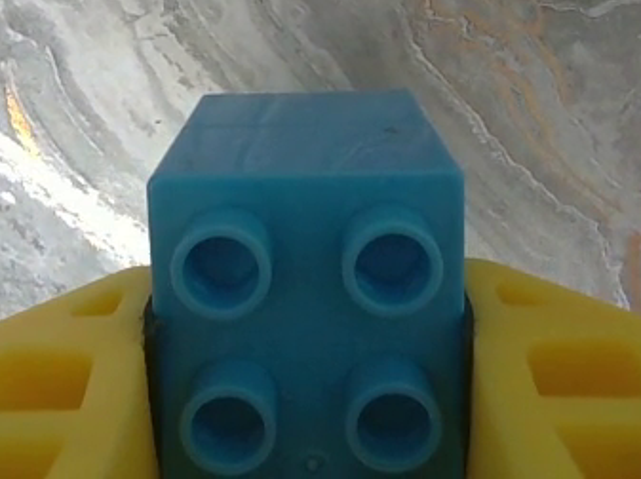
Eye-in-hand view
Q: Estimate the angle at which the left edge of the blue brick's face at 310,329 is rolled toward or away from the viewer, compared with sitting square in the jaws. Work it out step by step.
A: Normal (right, down, forward): x=0.02, y=0.33, z=-0.95
Line between the fingertips: x=1.00, y=-0.02, z=0.02
Result: 0 degrees.
